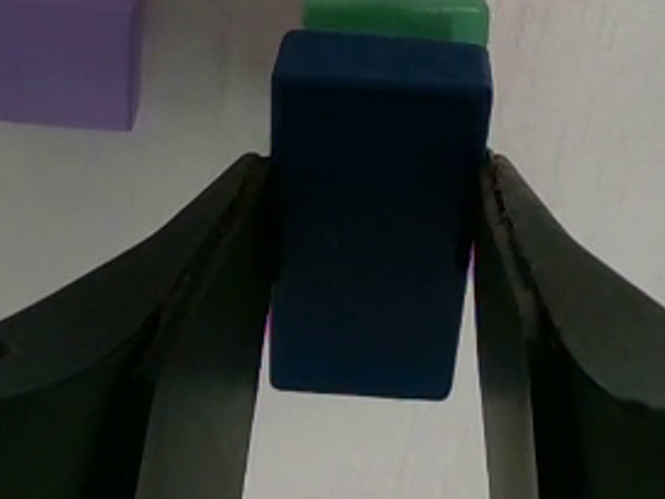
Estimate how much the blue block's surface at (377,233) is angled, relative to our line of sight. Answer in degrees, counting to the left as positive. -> 1
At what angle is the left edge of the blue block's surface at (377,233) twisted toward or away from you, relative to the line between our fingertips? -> 1 degree toward.
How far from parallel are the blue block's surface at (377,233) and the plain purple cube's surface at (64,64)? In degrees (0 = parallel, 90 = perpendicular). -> 6 degrees.
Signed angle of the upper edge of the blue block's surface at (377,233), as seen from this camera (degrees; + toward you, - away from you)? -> 37
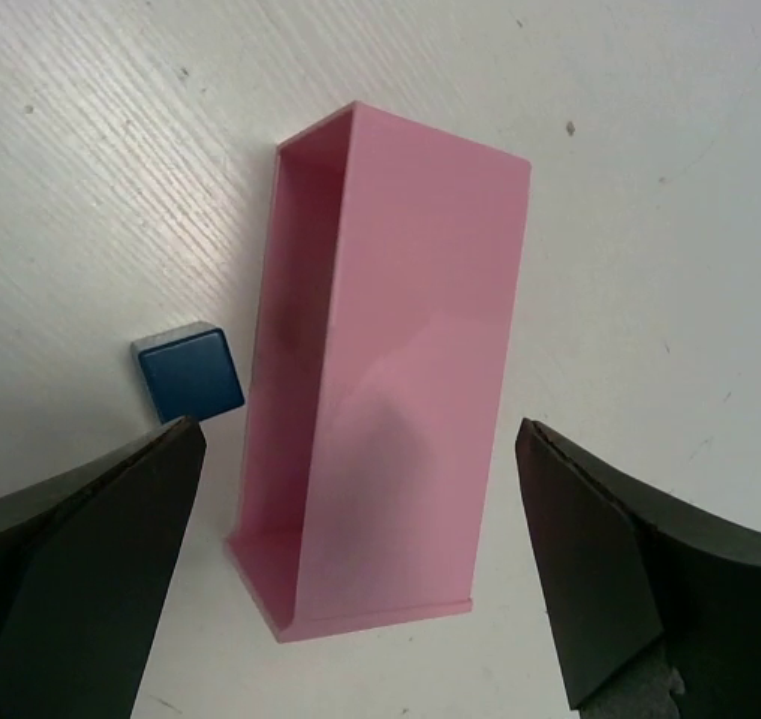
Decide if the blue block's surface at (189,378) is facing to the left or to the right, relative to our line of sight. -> Right.
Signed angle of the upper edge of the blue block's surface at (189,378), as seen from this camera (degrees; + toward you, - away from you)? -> 8
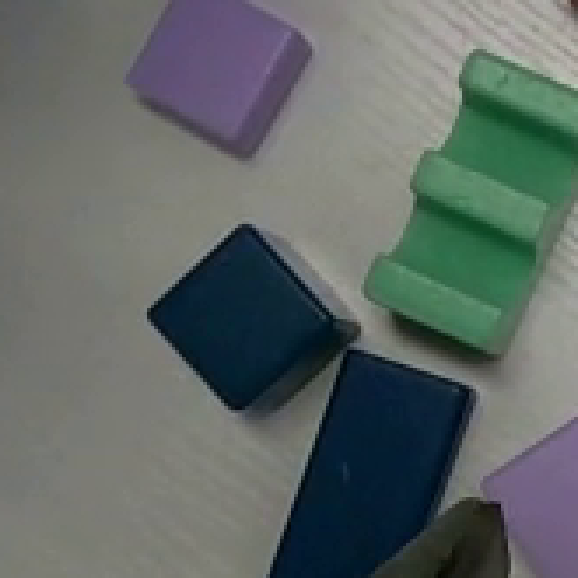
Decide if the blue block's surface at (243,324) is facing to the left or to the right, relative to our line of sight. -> Left.
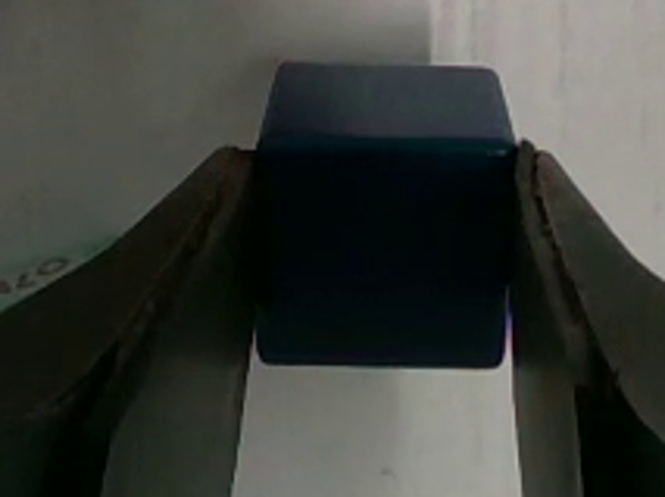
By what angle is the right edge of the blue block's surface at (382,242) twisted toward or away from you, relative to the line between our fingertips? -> 4 degrees away.
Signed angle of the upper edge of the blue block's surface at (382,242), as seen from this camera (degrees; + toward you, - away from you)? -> 26
